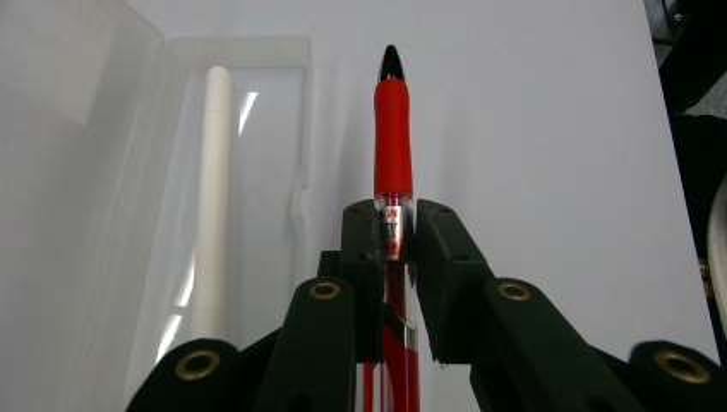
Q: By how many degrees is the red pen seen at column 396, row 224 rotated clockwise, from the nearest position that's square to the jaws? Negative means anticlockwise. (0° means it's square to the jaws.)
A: -1
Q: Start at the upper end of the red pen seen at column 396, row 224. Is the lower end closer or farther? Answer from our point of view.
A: closer
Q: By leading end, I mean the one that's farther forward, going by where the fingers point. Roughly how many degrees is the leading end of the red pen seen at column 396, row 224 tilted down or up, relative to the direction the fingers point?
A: 58 degrees up
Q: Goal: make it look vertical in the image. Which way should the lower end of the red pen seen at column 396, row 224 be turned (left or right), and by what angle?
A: turn it 2 degrees left
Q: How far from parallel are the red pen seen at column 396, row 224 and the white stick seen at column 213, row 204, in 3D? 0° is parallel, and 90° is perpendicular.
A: 9 degrees
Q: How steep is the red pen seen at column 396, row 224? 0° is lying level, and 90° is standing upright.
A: 7 degrees
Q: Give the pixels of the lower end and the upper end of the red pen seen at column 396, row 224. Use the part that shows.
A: column 402, row 410 and column 390, row 45
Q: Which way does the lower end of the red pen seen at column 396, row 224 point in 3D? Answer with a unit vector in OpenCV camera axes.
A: (0.01, 0.97, -0.26)
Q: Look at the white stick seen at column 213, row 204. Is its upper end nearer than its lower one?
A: no
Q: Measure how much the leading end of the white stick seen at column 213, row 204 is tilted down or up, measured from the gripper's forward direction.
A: 51 degrees up
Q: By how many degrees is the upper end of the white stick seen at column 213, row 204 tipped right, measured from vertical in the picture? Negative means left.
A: 3
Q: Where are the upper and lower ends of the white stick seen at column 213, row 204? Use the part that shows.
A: column 220, row 68 and column 207, row 340
